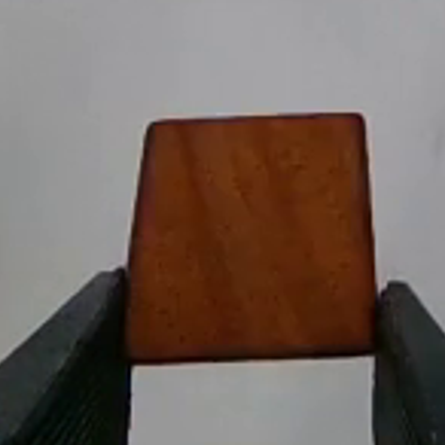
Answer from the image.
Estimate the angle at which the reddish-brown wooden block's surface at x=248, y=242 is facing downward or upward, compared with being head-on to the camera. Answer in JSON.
{"direction": "up", "degrees": 43}
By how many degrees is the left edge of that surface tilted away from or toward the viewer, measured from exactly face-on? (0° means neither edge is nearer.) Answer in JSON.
{"direction": "away", "degrees": 5}
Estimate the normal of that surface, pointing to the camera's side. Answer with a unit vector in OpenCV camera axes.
[-0.08, -0.69, -0.72]
